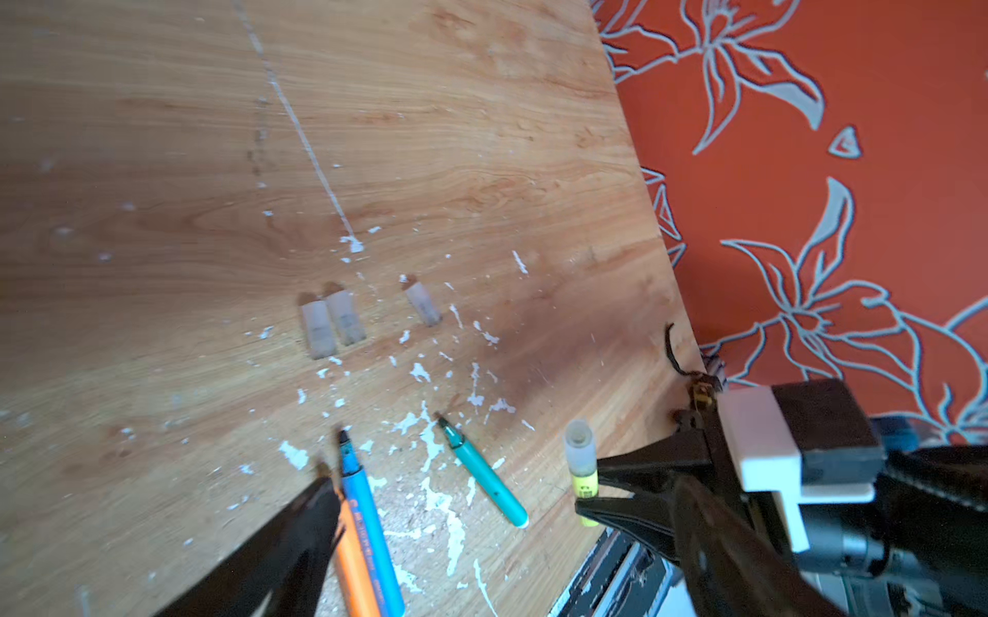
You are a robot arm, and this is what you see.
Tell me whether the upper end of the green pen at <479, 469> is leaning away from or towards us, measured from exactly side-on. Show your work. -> Ends: upper <437, 416>; lower <526, 526>
Axis, lower to upper (right, down, forward): [-0.57, -0.78, -0.25]
Result: towards us
